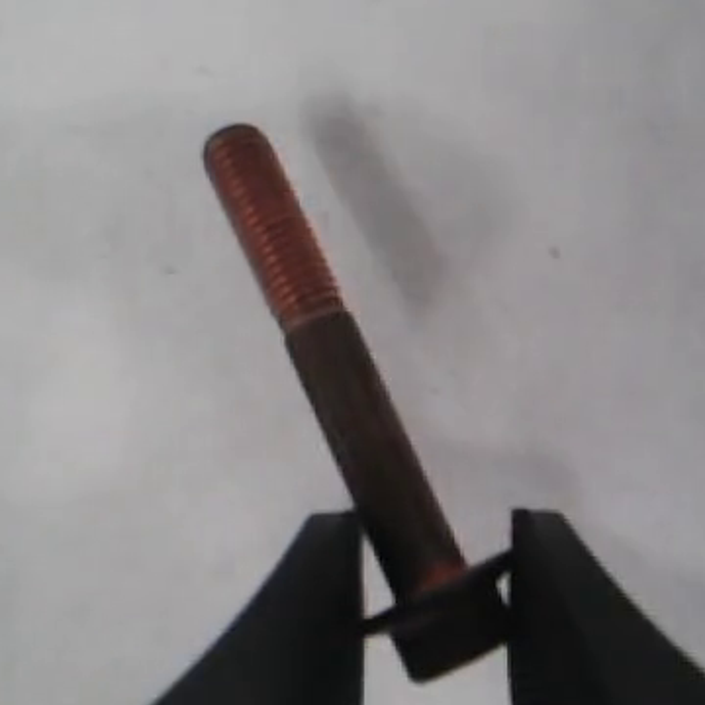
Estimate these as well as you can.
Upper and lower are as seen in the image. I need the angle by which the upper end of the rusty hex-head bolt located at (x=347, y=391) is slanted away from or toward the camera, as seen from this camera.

Away from the camera by 15°.

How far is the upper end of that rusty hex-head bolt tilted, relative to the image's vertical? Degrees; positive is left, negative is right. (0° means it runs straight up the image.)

24

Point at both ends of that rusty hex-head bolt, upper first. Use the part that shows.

(x=226, y=128) and (x=469, y=661)

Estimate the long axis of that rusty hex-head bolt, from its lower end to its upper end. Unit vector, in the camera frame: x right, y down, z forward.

x=-0.40, y=-0.87, z=0.27

